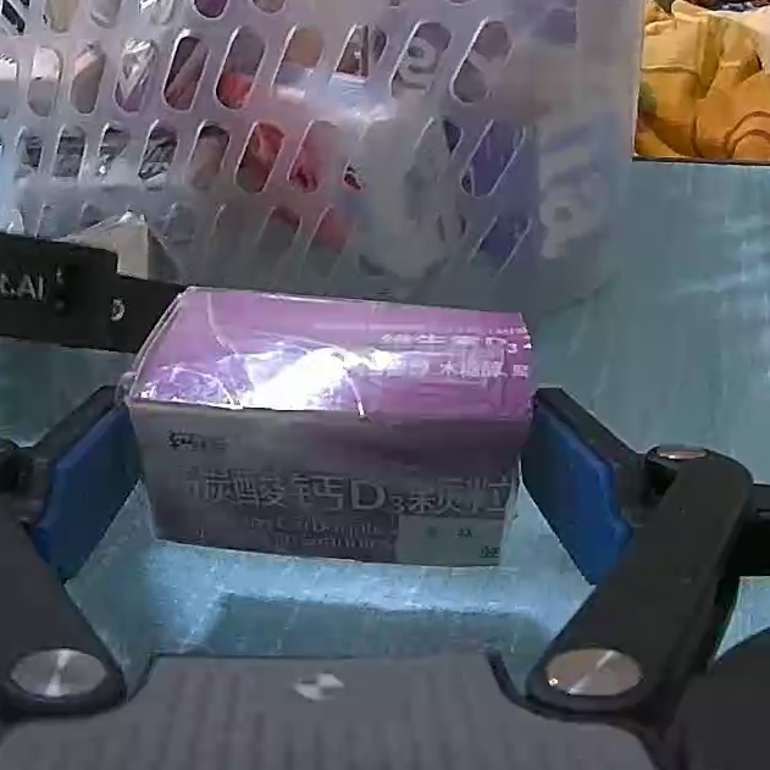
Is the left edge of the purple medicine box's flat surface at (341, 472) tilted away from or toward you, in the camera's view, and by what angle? 6° away
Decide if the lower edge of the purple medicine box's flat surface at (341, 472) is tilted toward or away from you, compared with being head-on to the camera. away
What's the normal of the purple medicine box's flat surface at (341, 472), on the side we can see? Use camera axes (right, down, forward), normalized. x=-0.04, y=0.53, z=-0.85
